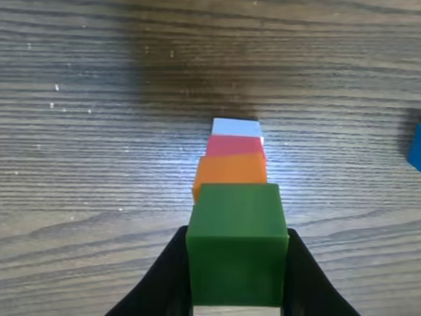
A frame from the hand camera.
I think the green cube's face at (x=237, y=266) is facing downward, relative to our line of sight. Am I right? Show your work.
Normal (right, down, forward): (-0.09, 0.26, -0.96)
Result: yes
